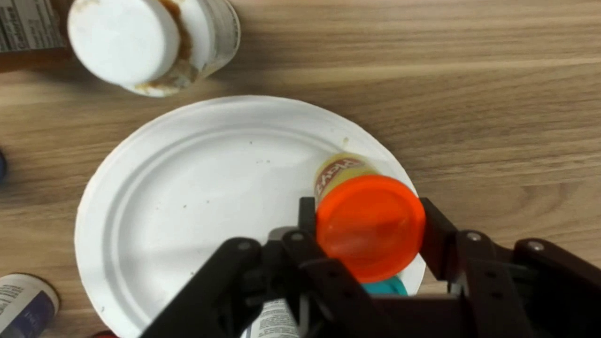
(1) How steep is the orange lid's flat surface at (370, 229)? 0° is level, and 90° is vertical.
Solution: 10 degrees
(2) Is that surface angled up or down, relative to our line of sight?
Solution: down
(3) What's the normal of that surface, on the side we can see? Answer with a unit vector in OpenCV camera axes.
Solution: [0.02, 0.21, -0.98]
